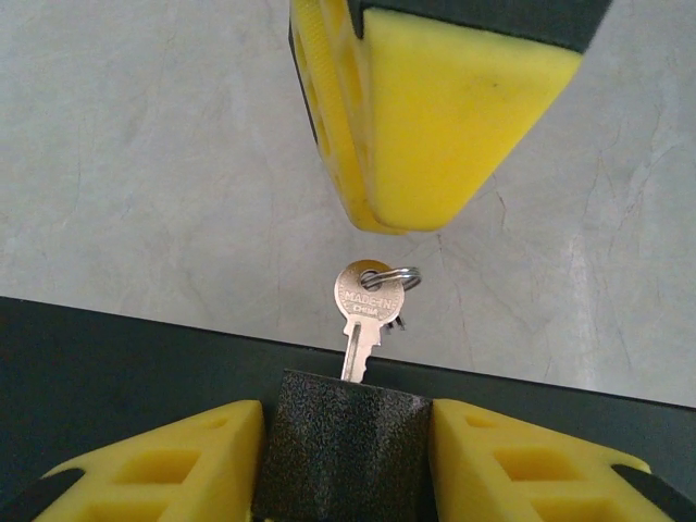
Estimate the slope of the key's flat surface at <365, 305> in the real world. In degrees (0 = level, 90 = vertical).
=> 6°.
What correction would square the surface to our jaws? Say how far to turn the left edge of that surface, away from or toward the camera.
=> Turn it away from the camera by 2°.
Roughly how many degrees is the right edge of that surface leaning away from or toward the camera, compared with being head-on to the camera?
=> Away from the camera by 5°.
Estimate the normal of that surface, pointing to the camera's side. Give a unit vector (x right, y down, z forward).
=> (0.05, -0.23, -0.97)
